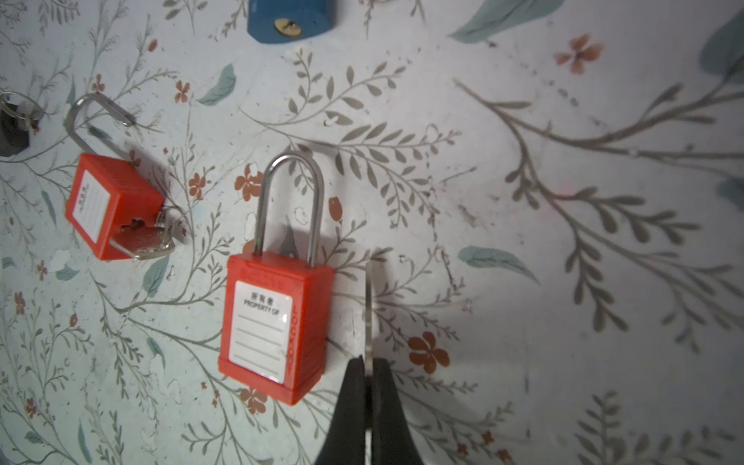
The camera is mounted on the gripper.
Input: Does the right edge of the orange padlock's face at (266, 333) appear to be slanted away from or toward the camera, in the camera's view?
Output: Toward the camera.
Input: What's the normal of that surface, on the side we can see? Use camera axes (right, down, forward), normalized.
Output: [-0.35, 0.03, -0.94]
